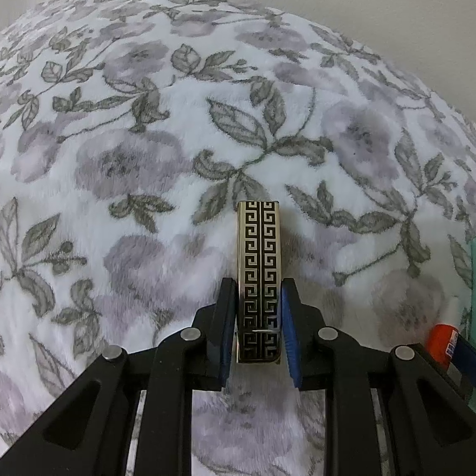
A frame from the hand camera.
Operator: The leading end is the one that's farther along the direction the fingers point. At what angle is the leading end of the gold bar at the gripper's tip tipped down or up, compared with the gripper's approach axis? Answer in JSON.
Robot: {"direction": "up", "degrees": 56}
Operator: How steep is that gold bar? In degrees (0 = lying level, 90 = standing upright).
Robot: 2 degrees
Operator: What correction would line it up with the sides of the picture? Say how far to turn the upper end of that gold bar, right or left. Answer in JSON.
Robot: {"turn": "left", "degrees": 1}
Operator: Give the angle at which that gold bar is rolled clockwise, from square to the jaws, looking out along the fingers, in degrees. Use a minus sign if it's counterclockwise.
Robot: 1
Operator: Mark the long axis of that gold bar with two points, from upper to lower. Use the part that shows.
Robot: 260,200 and 258,363
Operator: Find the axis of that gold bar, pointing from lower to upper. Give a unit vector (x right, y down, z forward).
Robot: [0.03, -0.97, 0.26]
